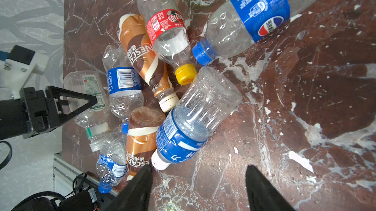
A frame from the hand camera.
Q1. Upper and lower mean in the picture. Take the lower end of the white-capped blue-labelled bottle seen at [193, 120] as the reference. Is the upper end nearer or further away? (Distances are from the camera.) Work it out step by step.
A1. Ends: upper [224, 76]; lower [157, 170]
Axis, lower to upper (right, down, forward): (0.54, -0.75, -0.39)
Result: Nearer.

